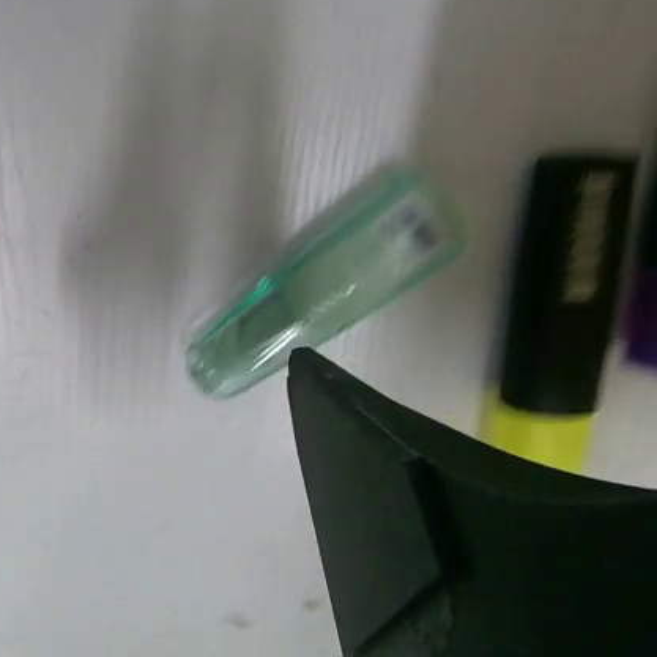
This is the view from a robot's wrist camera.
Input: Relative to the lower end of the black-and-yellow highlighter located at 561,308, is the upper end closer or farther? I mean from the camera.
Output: closer
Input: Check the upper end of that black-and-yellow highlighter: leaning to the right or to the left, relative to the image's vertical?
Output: to the right
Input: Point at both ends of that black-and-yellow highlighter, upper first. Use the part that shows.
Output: 596,151 and 527,459
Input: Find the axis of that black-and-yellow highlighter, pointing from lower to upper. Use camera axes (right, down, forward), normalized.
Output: x=0.10, y=-0.93, z=-0.35
